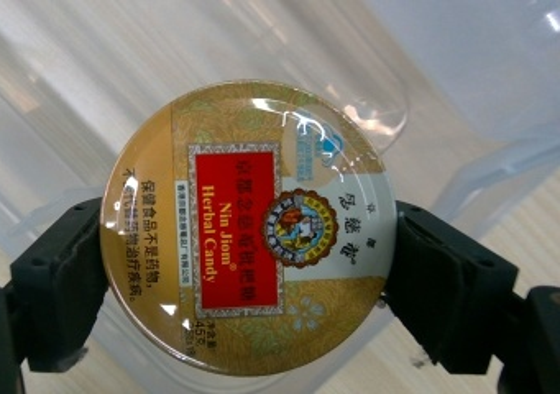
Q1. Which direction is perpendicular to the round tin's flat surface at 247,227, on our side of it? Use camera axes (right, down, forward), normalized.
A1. x=0.19, y=0.04, z=-0.98

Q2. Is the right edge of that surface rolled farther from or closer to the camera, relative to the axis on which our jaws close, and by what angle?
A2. 0 degrees

